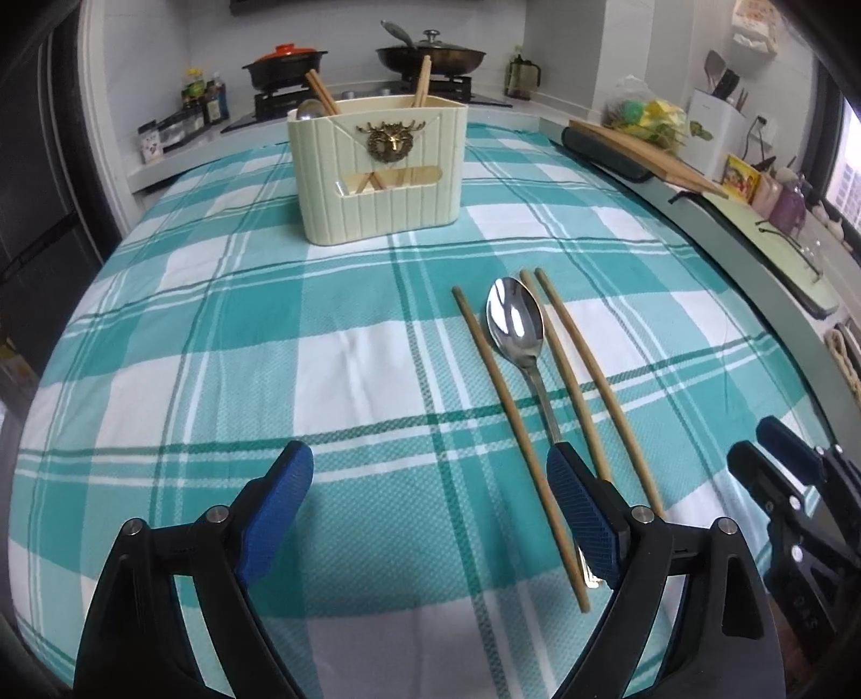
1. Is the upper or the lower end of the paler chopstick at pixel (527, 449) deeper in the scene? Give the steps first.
Ends: upper (454, 287); lower (587, 612)
Axis, lower to upper (right, down, forward): x=-0.24, y=-0.74, z=0.63
Result: upper
